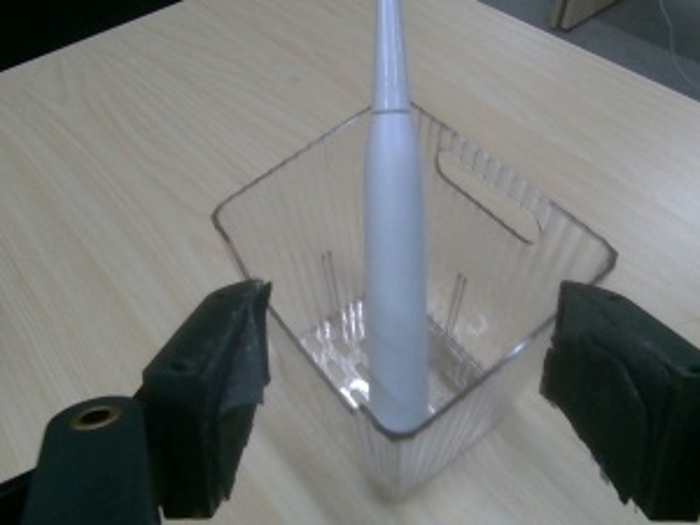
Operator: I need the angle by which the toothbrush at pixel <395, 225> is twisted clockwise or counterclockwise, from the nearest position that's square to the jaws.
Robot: Counterclockwise by 2°.
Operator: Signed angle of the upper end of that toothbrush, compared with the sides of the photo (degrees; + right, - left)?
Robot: -1
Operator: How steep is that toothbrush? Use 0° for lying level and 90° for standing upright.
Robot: 41°.
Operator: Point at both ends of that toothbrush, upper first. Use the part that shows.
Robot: <390, 0> and <401, 432>
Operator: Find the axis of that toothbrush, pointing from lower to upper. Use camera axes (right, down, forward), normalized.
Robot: x=-0.03, y=-1.00, z=-0.06
